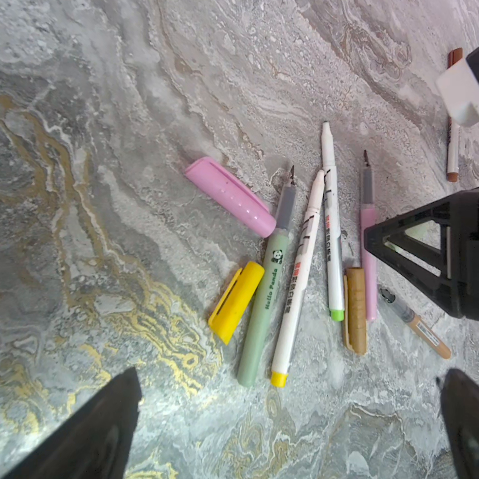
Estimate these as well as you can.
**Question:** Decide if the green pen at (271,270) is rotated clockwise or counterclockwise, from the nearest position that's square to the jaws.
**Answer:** CW

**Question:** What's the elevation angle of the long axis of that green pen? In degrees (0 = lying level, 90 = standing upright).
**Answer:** 1 degree

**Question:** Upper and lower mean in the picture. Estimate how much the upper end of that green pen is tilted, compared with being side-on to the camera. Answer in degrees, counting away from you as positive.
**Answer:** 4

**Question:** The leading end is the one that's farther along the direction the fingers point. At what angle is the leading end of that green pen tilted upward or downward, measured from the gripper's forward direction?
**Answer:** 48 degrees up

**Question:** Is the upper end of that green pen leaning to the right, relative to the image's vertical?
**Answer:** yes

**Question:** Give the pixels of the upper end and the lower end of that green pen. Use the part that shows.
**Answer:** (295,167) and (245,386)

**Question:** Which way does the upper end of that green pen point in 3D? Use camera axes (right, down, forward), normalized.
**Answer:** (0.26, -0.96, 0.12)

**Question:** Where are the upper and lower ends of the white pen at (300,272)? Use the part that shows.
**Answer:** (322,169) and (276,386)

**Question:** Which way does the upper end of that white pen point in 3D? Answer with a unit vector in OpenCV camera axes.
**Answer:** (0.26, -0.95, 0.14)

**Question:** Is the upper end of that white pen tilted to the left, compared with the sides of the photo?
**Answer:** no

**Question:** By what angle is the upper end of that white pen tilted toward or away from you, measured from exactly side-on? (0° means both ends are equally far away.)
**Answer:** 6 degrees away

